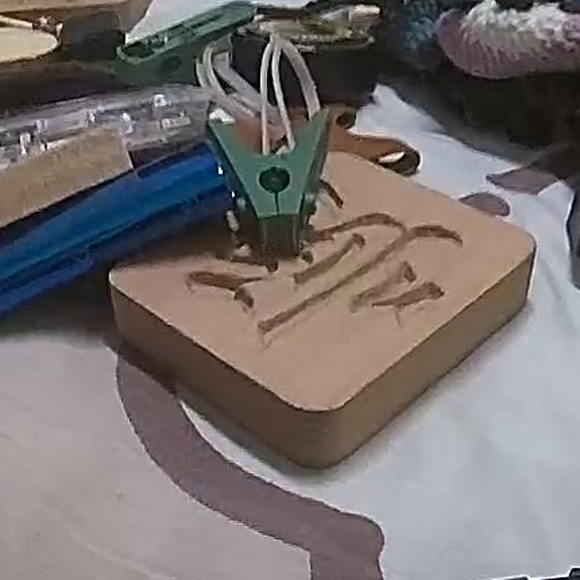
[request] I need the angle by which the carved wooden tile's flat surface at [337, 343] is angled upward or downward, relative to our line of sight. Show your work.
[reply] Normal (right, down, forward): [-0.02, -0.80, -0.60]
Result: up by 49°
